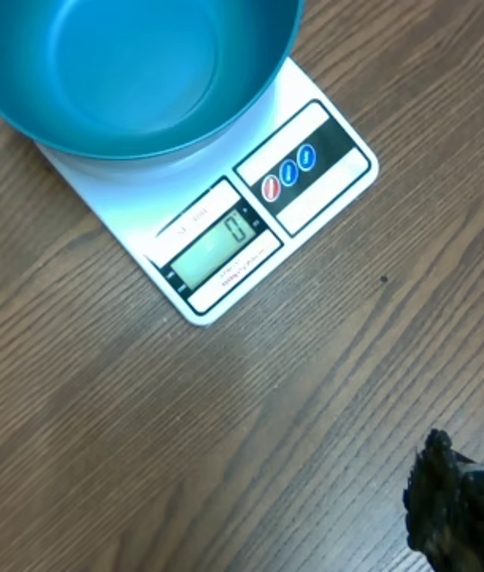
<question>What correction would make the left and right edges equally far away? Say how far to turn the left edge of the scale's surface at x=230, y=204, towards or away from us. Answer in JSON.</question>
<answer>{"turn": "away", "degrees": 7}</answer>
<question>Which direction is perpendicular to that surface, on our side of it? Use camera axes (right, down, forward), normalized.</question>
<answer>x=0.14, y=0.00, z=-0.99</answer>
